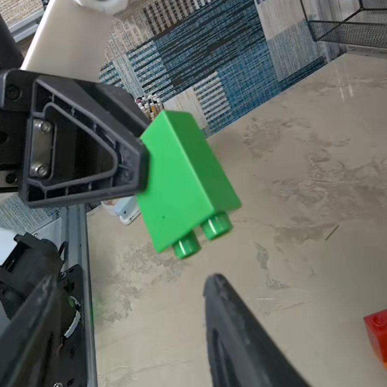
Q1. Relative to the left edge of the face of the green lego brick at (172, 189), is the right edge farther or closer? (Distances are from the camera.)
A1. closer

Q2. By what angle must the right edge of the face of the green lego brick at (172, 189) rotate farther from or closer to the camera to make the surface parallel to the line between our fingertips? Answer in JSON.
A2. {"turn": "farther", "degrees": 53}

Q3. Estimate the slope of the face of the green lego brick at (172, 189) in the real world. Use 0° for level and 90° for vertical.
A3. 56°

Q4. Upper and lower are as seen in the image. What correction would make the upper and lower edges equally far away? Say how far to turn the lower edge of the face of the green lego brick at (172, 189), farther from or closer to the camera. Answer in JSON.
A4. {"turn": "closer", "degrees": 12}

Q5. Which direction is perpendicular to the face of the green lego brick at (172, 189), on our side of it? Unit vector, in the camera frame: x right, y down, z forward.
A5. [-0.67, 0.16, -0.72]

